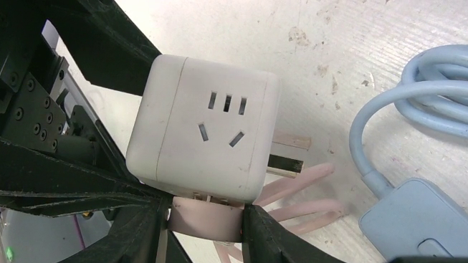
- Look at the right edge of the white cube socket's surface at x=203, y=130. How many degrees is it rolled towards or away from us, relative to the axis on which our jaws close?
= 4° towards us
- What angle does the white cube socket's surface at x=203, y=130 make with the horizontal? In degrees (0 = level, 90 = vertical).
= 41°
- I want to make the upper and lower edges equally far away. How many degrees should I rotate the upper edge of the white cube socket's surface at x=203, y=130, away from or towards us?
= turn it 18° towards us
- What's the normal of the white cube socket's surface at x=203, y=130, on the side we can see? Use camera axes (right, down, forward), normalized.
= (0.01, -0.30, -0.95)
